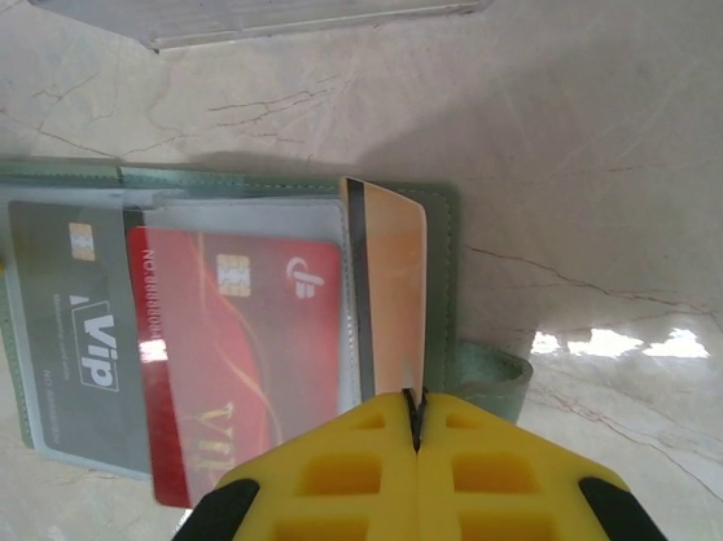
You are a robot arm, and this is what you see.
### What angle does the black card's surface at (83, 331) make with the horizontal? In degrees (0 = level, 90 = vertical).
3°.

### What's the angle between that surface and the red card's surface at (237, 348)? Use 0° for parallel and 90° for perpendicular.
3°.

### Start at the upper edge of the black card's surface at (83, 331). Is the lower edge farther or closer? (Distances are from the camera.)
Farther.

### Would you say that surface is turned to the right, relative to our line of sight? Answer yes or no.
No.

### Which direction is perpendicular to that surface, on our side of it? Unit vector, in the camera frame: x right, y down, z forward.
[-0.39, 0.27, -0.88]

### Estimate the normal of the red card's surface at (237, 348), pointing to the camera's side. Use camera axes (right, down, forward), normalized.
[-0.34, 0.27, -0.90]

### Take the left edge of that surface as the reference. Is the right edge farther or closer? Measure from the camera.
Closer.

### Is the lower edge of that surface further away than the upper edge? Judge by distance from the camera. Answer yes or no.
Yes.

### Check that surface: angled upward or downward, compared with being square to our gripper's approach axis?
Up.

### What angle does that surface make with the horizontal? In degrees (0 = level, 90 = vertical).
3°.

